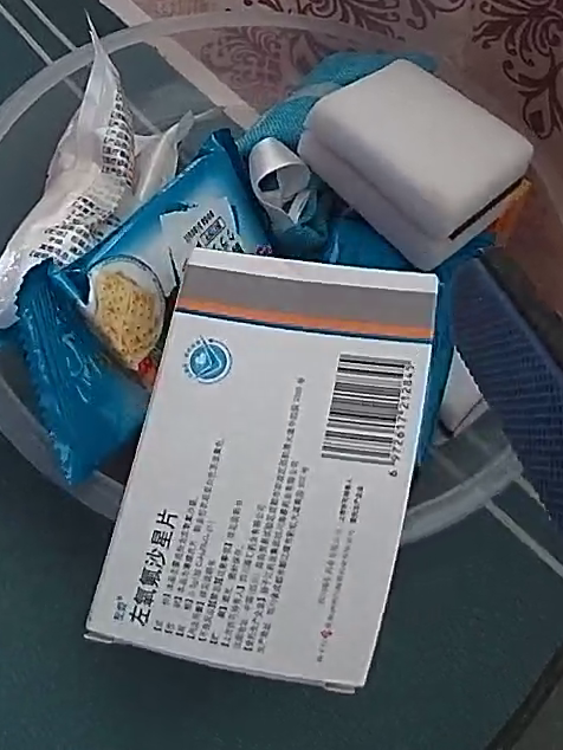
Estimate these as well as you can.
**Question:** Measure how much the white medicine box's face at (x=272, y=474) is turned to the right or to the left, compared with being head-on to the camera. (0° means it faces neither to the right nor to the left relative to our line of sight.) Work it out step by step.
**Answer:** Normal (right, down, forward): x=-0.05, y=-0.15, z=-0.99
Result: left by 3°

